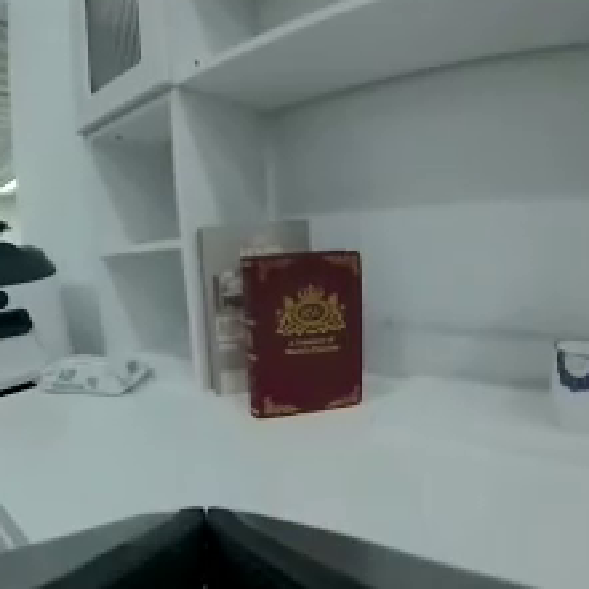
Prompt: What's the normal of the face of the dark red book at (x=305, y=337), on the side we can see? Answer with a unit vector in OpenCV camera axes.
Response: (0.29, 0.09, -0.95)

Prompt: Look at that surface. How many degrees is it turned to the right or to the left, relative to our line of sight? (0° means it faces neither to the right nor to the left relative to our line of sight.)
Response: 18 degrees to the right

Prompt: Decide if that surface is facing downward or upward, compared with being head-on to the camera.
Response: Downward

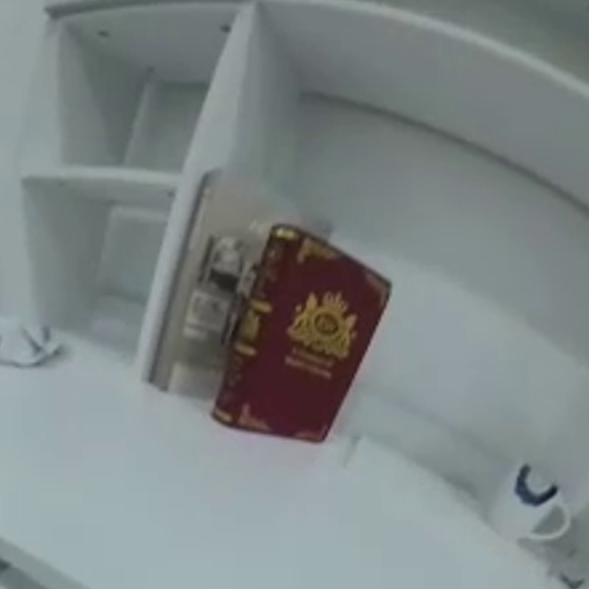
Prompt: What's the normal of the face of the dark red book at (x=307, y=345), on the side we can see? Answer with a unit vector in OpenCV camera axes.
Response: (0.56, 0.14, -0.82)

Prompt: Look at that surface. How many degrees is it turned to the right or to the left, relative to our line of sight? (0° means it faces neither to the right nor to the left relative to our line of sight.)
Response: 36 degrees to the right

